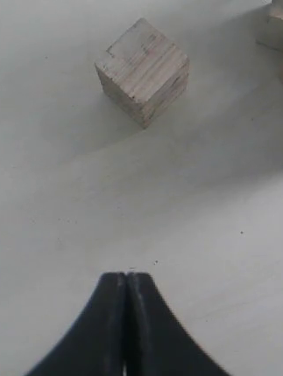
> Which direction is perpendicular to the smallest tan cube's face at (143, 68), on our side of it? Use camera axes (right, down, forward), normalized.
[-0.05, -0.18, -0.98]
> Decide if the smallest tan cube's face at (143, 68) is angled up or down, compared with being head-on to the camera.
Up.
